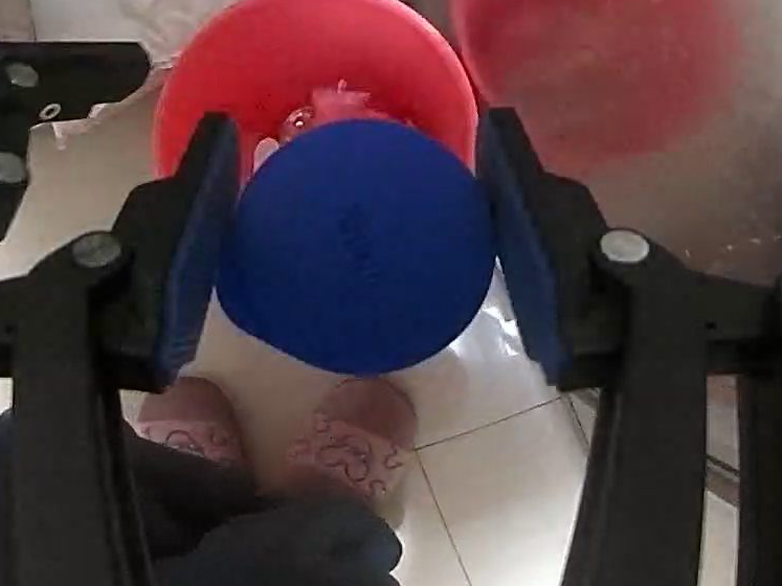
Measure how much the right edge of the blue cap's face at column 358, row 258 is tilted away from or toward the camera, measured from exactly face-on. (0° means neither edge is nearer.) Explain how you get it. Normal (right, down, forward): x=0.08, y=0.05, z=-1.00
Result: 2° away from the camera
